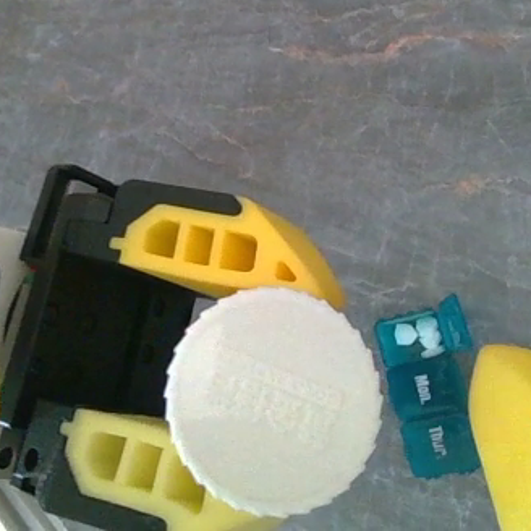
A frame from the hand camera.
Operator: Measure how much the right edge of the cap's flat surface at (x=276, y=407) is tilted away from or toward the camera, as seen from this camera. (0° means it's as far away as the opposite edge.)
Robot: 2 degrees away
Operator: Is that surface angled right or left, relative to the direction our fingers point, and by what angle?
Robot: 2 degrees left
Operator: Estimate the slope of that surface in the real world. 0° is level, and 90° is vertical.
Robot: 27 degrees
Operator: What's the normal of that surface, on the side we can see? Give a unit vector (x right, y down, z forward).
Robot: x=0.03, y=-0.11, z=-0.99
